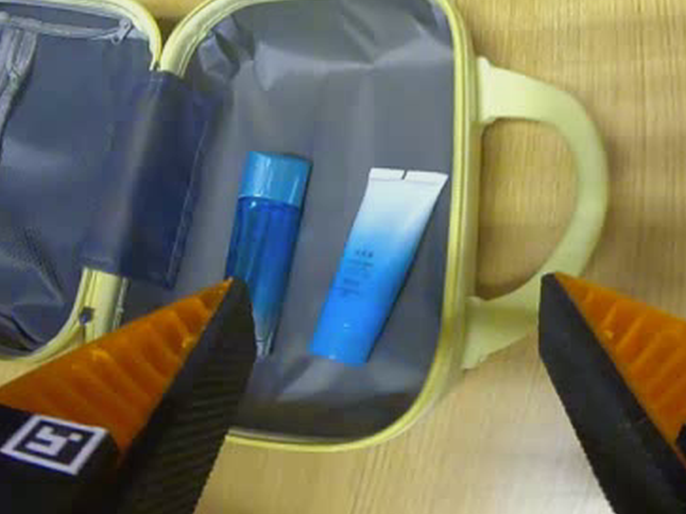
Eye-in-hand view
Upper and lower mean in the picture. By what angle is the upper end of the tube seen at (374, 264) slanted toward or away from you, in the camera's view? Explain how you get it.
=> Ends: upper (413, 164); lower (332, 363)
Axis, lower to upper (right, down, forward): [0.34, -0.93, 0.11]
Result: 7° away
